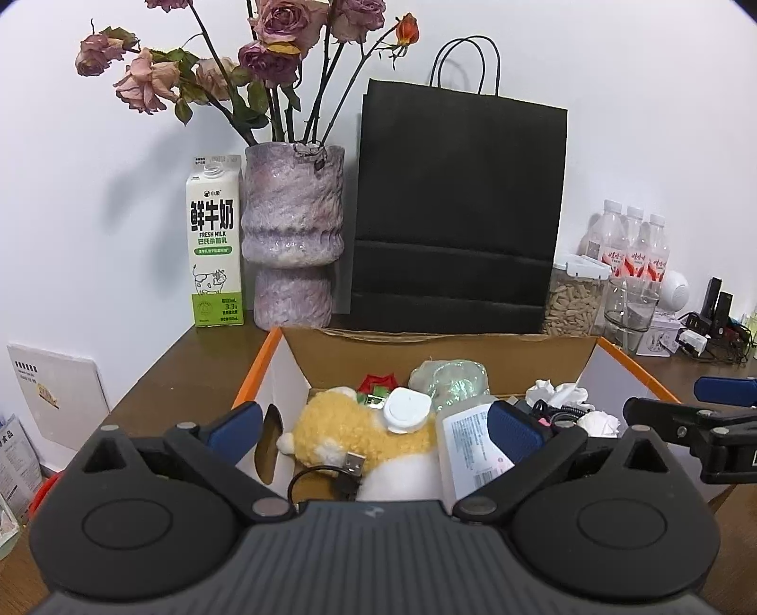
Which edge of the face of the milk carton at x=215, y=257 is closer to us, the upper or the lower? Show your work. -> Normal (right, down, forward): x=0.28, y=0.33, z=-0.90
Result: Upper.
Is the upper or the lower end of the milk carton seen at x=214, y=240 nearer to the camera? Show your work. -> Ends: lower x=220, y=326; upper x=213, y=155
Axis, upper to lower (right, down, forward): x=-0.06, y=0.94, z=0.32
Result: Upper.
